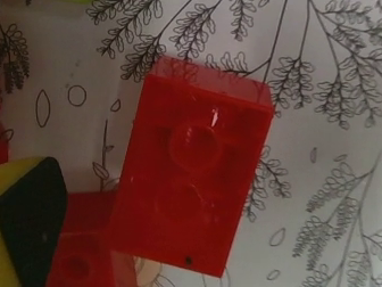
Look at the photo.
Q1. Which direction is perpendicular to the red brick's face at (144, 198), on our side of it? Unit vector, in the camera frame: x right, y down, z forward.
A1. (-0.09, 0.41, -0.91)

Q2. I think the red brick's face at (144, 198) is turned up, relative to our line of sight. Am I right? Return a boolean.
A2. False

